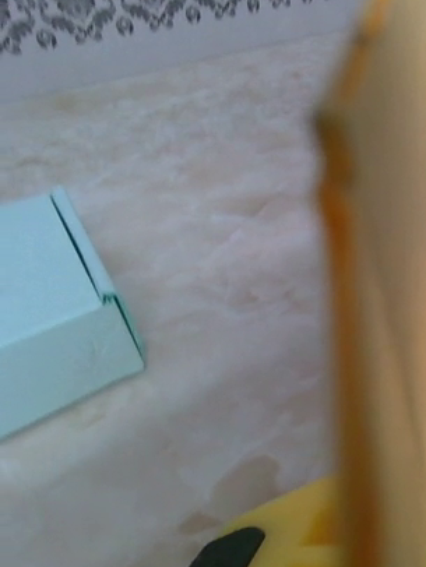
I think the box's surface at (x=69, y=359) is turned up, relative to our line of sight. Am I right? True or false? False
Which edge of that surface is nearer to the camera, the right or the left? Left
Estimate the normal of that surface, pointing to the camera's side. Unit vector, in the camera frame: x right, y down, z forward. x=0.39, y=0.48, z=-0.79
